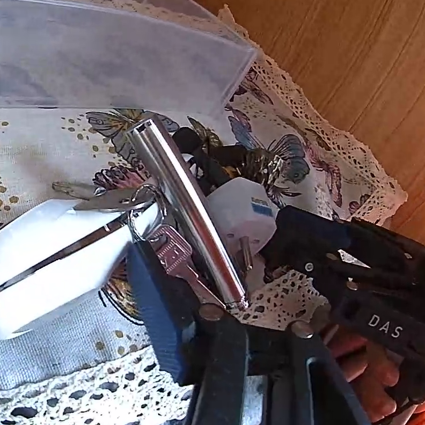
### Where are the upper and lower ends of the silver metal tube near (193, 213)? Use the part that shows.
(141, 120) and (238, 308)

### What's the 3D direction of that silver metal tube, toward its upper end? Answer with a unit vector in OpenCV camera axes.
x=-0.36, y=-0.72, z=-0.60

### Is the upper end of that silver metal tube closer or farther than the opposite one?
closer

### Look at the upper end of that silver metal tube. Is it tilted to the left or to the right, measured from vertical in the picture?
left

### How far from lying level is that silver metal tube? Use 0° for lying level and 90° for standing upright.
34°

